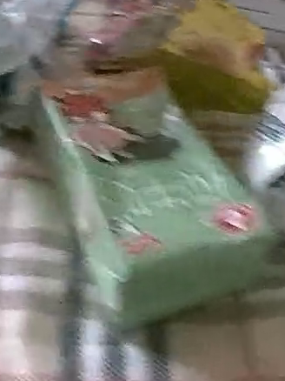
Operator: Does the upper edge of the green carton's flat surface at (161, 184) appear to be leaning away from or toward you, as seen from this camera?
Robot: away from me
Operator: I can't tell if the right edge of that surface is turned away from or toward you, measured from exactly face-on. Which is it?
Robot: away from me
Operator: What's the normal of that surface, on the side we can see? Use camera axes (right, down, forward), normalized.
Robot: [0.10, -0.70, -0.70]
